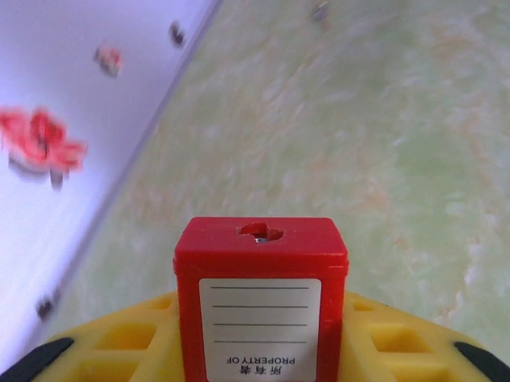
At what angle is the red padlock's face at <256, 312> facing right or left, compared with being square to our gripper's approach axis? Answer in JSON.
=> {"direction": "none", "degrees": 0}
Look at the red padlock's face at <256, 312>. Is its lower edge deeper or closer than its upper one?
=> deeper
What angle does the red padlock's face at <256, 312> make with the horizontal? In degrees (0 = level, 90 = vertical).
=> 49°
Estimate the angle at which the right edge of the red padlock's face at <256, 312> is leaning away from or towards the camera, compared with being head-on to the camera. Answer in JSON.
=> {"direction": "towards", "degrees": 2}
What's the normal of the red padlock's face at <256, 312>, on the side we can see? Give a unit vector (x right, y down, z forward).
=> [-0.03, 0.31, -0.95]
